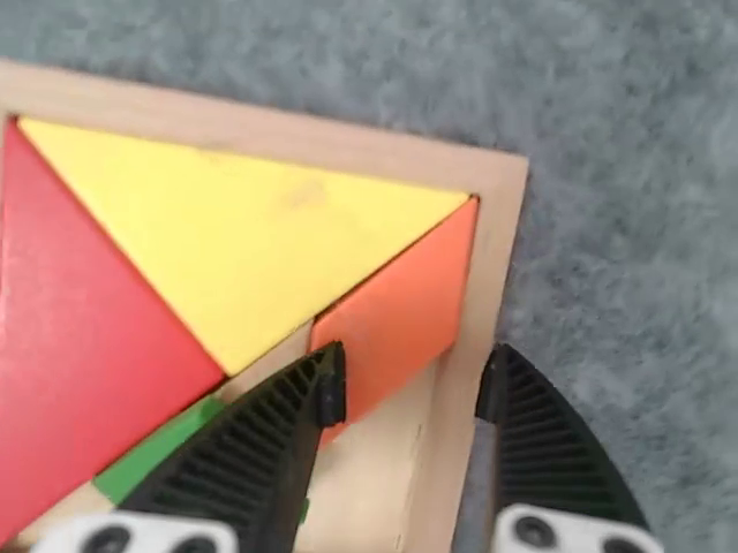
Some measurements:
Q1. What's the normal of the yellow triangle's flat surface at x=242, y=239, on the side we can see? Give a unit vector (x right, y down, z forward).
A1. [0.13, 0.17, -0.98]

